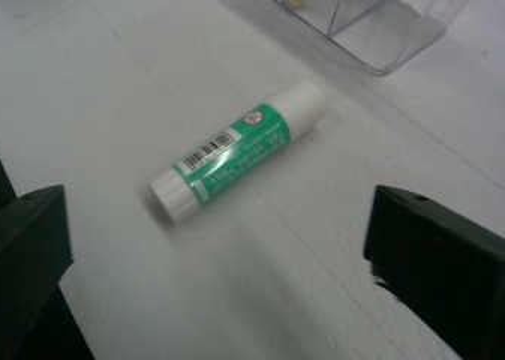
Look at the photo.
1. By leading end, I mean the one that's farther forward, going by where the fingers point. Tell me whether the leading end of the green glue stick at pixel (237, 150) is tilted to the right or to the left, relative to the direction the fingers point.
right
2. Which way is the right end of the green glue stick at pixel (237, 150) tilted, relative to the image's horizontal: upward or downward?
up
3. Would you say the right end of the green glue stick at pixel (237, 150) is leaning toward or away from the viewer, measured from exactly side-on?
away
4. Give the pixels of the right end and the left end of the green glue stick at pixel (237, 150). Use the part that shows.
(320, 90) and (162, 205)
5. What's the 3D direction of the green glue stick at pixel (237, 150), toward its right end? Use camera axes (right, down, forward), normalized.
[0.75, -0.58, 0.32]
